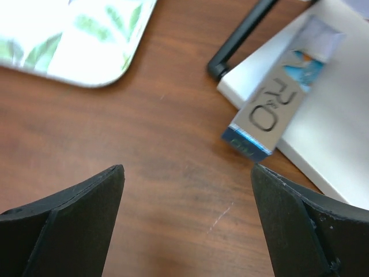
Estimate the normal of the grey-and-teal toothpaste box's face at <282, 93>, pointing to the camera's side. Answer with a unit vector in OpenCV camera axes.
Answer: [0.13, -0.33, -0.94]
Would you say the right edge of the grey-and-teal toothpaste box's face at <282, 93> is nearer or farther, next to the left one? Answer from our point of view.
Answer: Farther
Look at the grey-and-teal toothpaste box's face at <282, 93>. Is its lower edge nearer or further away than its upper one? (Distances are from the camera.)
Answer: Nearer
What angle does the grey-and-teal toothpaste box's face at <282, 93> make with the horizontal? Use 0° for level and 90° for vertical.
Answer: 3 degrees
